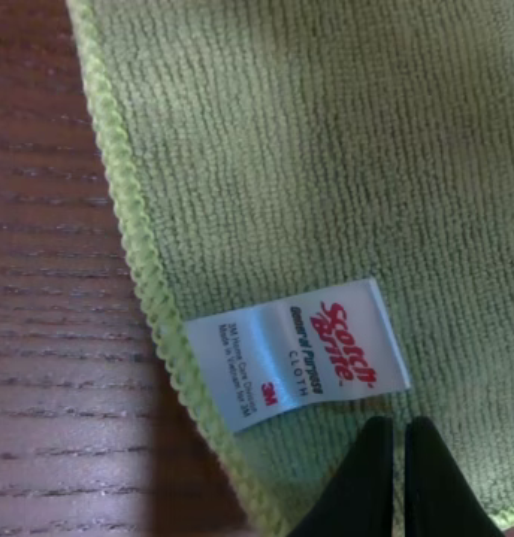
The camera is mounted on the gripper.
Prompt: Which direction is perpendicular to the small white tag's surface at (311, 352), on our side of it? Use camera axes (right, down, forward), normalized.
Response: x=-0.04, y=0.01, z=-1.00

